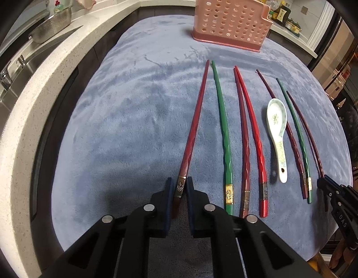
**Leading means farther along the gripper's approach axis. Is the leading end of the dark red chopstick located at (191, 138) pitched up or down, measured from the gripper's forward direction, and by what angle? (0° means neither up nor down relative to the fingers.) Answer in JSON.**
{"direction": "up", "degrees": 51}

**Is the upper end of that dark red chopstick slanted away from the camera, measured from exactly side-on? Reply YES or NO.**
YES

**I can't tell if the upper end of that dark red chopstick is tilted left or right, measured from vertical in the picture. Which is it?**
Right

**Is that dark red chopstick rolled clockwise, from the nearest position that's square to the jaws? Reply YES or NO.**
YES

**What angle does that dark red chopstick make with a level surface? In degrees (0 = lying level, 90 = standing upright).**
1°

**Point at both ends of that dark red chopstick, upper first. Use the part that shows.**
(208, 59) and (171, 217)

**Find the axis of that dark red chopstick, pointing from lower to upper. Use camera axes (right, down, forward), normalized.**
x=0.24, y=-0.87, z=0.44

